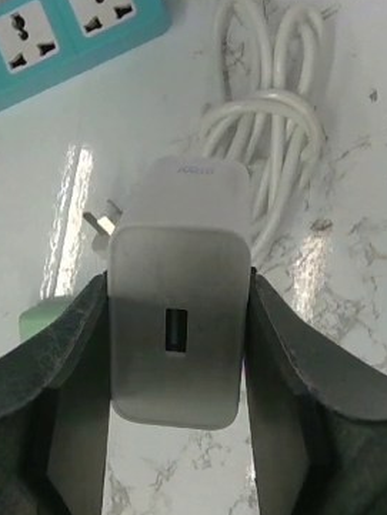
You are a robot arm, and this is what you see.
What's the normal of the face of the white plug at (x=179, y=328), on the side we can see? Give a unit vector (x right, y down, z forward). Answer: (-0.09, 0.41, -0.91)
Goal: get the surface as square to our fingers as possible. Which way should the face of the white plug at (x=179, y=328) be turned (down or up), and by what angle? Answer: Turn it 30 degrees down.
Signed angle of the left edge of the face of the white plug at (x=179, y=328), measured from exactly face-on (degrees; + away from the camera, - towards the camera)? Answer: 8
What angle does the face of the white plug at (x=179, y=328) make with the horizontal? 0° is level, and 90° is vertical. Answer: 15 degrees.
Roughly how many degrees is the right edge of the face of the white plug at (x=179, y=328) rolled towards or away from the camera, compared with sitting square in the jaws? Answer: 6 degrees towards the camera.
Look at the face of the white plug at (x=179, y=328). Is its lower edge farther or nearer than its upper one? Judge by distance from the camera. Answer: Farther.
